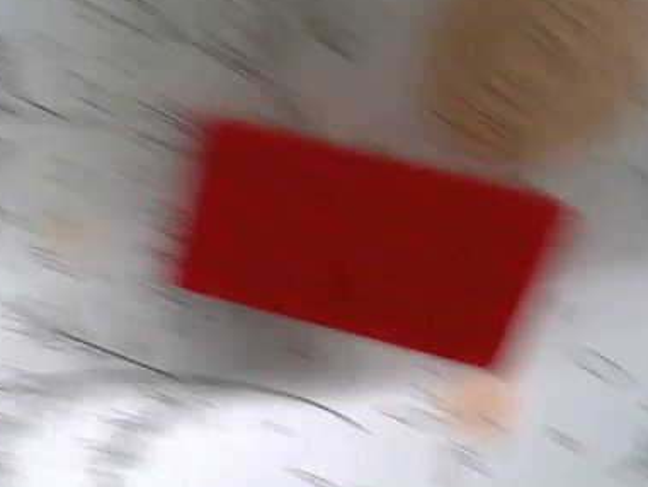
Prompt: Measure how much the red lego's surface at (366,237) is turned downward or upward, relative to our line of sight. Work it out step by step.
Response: Normal (right, down, forward): [0.02, 0.22, -0.98]
Result: 12 degrees downward

